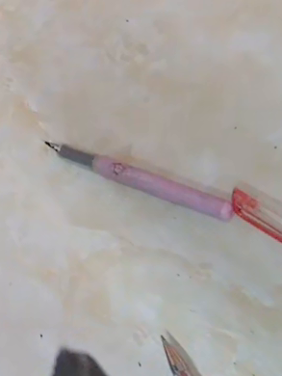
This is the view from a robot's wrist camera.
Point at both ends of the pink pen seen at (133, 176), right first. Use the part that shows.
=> (233, 212) and (44, 145)
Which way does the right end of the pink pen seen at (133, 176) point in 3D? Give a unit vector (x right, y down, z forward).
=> [0.87, 0.28, -0.40]
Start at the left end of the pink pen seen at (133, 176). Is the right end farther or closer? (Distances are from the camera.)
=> Closer
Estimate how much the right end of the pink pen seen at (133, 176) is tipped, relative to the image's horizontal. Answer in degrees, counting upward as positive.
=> -20
